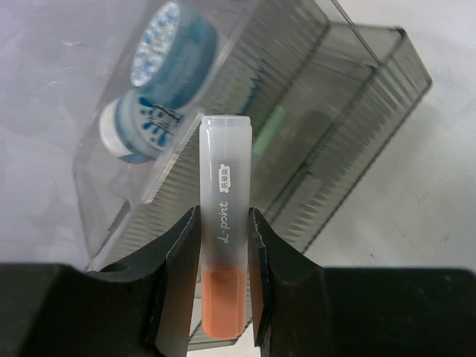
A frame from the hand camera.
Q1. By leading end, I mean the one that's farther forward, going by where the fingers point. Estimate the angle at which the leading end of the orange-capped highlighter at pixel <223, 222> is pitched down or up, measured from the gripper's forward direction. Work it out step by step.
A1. Ends: upper <223, 115>; lower <224, 338>
Axis, lower to upper (right, down, forward): [0.01, -0.98, -0.17]
Fingers: [0.01, -0.77, 0.64]
Result: 50 deg up.

